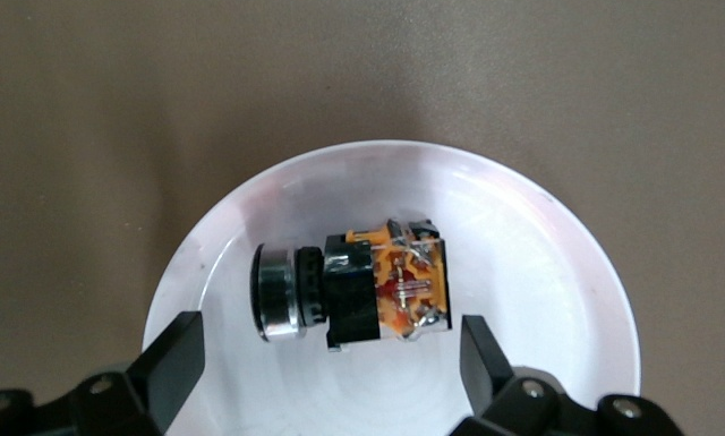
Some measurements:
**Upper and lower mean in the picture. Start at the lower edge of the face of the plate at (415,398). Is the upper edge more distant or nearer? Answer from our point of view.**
Nearer

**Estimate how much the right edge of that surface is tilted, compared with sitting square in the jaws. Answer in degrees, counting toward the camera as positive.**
1

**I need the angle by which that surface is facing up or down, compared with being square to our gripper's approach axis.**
Down by 3°

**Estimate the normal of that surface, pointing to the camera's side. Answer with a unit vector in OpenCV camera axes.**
(-0.02, 0.28, -0.96)

